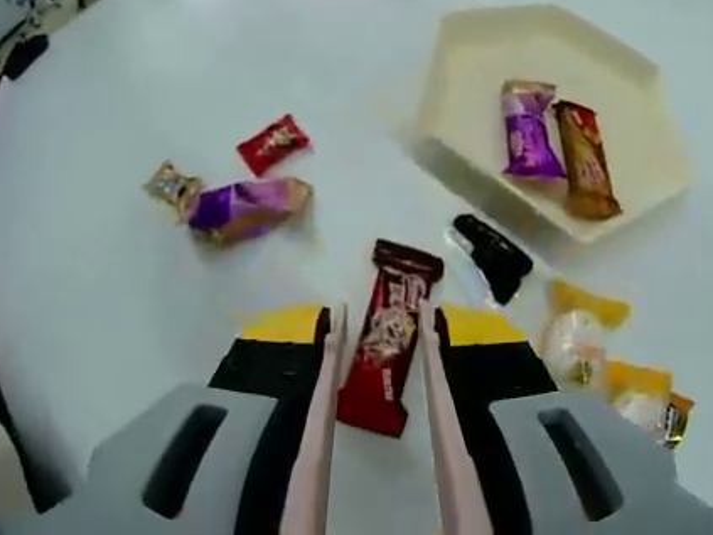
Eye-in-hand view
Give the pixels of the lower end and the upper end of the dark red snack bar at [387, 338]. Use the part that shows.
[361, 429] and [410, 245]
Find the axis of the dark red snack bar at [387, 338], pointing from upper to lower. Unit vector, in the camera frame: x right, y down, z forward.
x=-0.28, y=0.93, z=-0.26
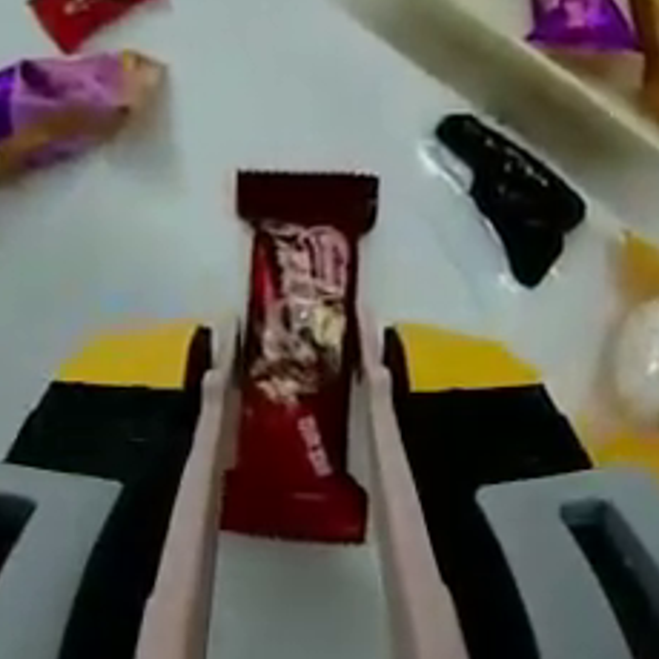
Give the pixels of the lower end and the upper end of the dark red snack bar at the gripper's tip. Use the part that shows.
[284, 541] and [309, 171]
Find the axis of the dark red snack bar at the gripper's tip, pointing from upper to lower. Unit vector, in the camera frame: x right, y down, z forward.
x=-0.04, y=0.99, z=-0.15
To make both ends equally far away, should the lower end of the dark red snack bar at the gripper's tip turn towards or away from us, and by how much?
Turn it 7 degrees away from us
